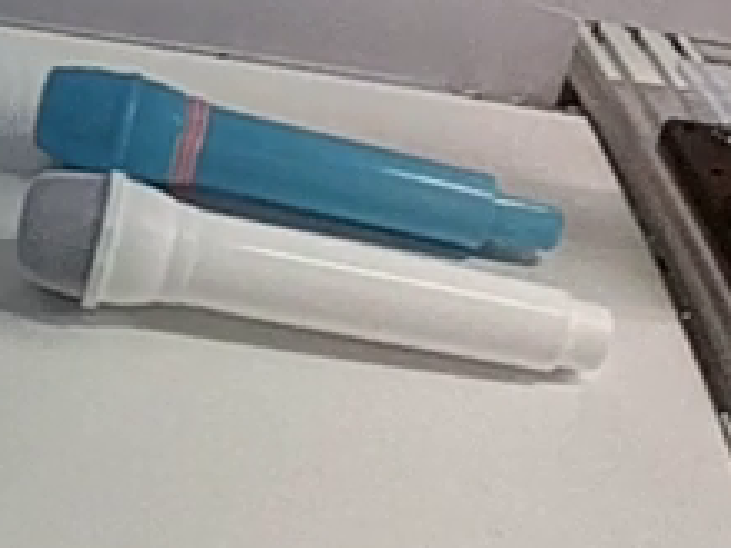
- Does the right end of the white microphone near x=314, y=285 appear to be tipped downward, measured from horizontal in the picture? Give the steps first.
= Ends: right x=610, y=342; left x=20, y=223
Result: Yes.
